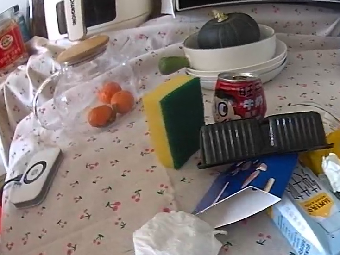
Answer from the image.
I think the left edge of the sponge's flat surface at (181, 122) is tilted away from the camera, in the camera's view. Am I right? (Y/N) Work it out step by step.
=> Normal (right, down, forward): (0.69, 0.21, -0.69)
Result: N
